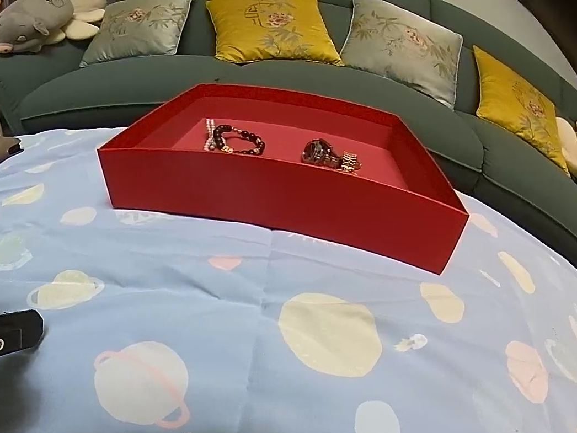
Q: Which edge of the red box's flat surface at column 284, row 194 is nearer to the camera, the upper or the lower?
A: The upper edge.
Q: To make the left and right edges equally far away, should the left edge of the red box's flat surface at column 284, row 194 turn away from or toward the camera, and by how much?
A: Turn it 8° toward the camera.
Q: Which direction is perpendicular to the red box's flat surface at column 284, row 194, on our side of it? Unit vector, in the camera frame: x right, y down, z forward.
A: [-0.12, 0.55, -0.83]
